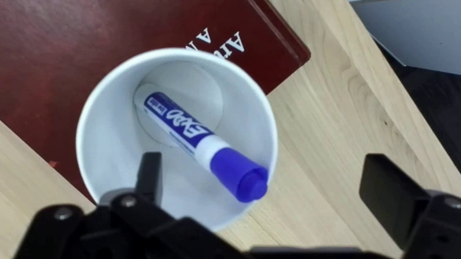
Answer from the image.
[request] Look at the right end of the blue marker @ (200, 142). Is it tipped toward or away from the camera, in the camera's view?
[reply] Toward the camera
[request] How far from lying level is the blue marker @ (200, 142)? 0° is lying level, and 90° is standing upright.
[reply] 60°
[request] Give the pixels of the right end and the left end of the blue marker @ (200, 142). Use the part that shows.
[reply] (263, 196) and (138, 88)
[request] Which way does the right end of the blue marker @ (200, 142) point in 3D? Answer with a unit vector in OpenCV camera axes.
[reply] (0.57, 0.42, -0.71)
